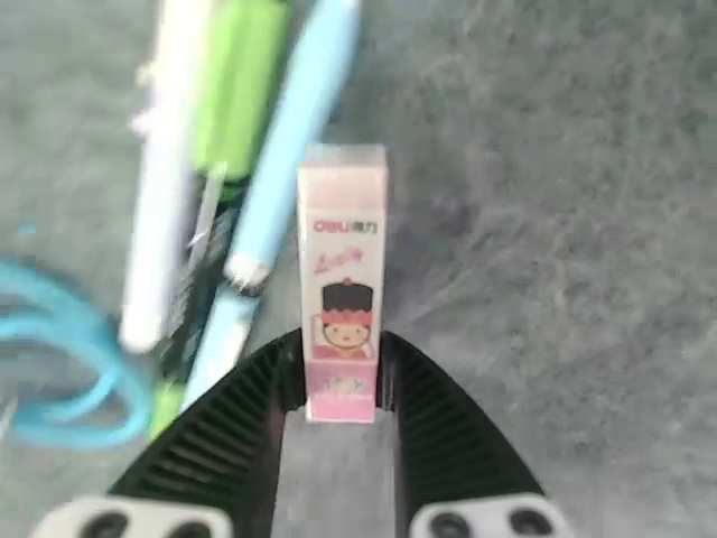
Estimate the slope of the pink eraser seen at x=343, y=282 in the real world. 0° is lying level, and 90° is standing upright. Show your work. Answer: Ends: upper x=346, y=144; lower x=340, y=422
Axis, lower to upper (right, down, forward): [0.03, -0.84, -0.54]
Up: [-0.06, 0.41, -0.91]
Result: 9°
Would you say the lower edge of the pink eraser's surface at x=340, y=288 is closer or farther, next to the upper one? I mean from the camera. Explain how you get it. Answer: Normal (right, down, forward): [-0.06, 0.55, -0.84]
Result: farther
